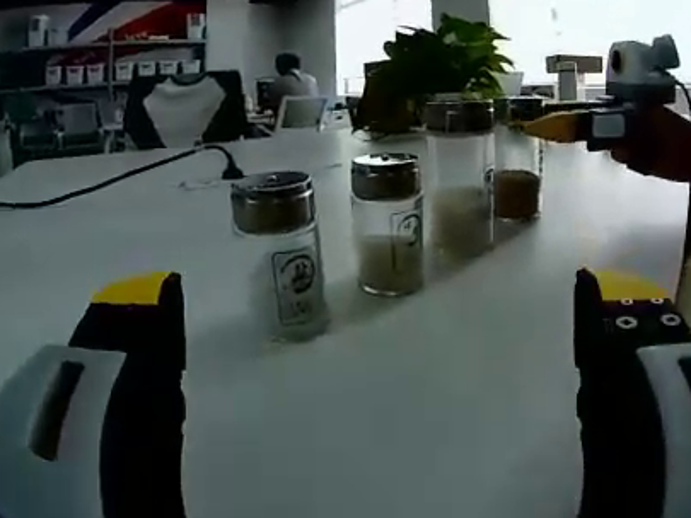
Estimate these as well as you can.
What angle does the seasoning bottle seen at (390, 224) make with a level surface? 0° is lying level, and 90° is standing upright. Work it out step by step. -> Ends: upper (385, 153); lower (394, 295)
Axis, lower to upper (right, down, forward): [-0.09, -0.92, -0.39]
Up: [-0.06, -0.90, -0.43]
Result: 87°
